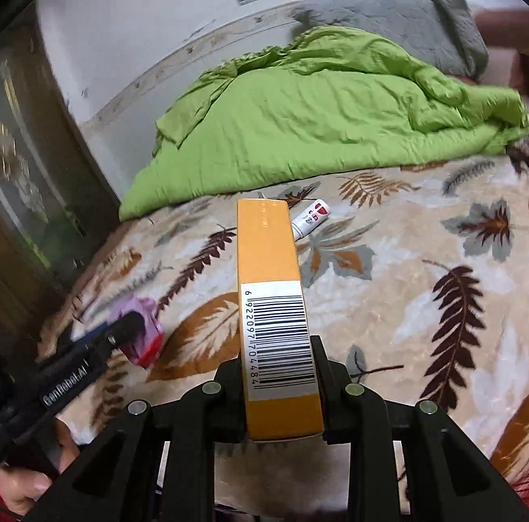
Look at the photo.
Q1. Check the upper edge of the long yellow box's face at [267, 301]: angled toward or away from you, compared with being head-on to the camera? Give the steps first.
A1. Normal (right, down, forward): [-0.03, -0.56, -0.83]
Result: away

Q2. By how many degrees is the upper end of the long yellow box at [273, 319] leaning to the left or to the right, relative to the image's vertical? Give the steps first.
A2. Ends: upper [263, 196]; lower [285, 440]
Result: left by 5°

